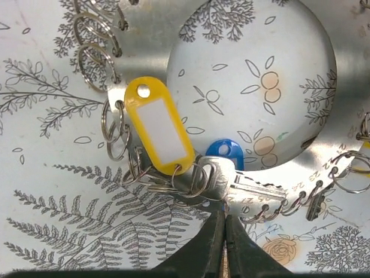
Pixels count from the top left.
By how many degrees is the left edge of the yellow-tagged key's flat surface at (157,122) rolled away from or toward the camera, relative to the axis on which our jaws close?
4 degrees toward
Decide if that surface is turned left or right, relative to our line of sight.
left
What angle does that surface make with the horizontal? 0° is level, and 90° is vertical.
15 degrees
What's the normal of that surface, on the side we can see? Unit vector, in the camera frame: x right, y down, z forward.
(-0.07, 0.06, -1.00)
